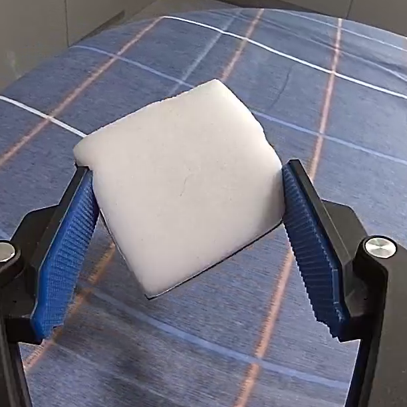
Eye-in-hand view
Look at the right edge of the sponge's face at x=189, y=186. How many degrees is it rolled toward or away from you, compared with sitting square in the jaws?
0 degrees

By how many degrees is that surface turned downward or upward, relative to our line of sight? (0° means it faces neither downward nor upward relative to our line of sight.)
Up by 19 degrees

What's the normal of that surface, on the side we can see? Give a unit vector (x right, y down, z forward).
x=0.05, y=-0.29, z=-0.96

